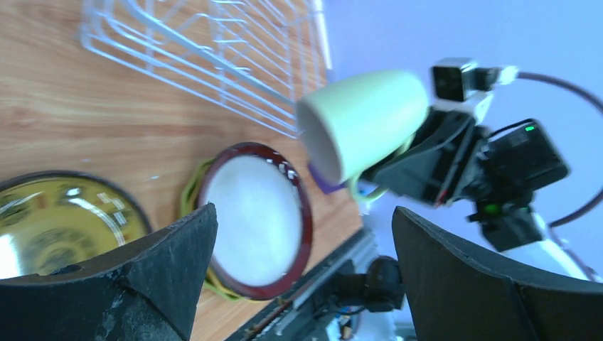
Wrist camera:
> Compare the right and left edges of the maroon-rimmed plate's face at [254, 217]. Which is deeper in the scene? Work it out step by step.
Normal (right, down, forward): (0.77, -0.21, -0.60)
Result: Right.
